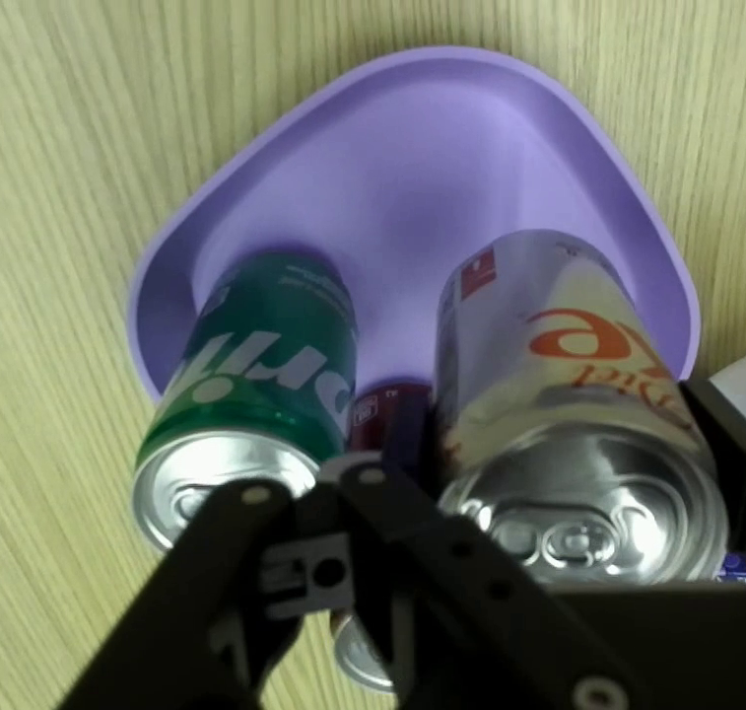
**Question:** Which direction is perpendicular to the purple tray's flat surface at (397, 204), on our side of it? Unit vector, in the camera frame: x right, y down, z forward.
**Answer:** [0.03, 0.53, -0.85]

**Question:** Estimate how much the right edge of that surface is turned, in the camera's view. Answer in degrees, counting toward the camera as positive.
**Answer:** -4

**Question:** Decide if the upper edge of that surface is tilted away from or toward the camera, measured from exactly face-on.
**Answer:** toward the camera

